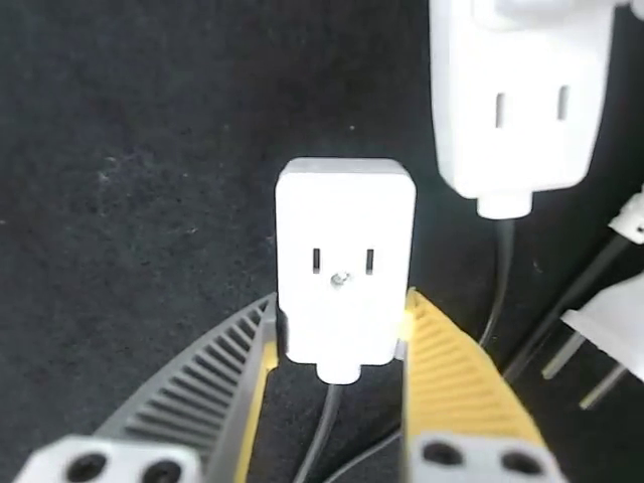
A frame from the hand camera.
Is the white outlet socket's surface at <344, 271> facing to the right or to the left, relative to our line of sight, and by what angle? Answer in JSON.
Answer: {"direction": "right", "degrees": 3}
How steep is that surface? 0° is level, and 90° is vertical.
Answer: 1°
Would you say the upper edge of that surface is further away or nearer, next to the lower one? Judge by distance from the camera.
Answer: nearer
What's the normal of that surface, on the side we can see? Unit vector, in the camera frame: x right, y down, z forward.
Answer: x=0.00, y=0.43, z=-0.90
